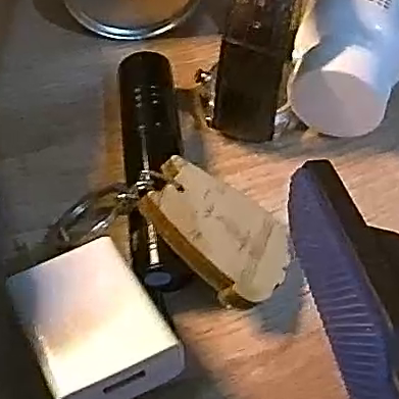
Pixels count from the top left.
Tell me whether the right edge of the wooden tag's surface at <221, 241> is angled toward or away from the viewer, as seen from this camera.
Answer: Away.
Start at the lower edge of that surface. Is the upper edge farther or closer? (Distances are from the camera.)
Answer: Farther.
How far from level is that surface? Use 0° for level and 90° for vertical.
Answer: 32 degrees.
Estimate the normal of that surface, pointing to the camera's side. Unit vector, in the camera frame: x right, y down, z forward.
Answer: x=0.56, y=-0.44, z=-0.71
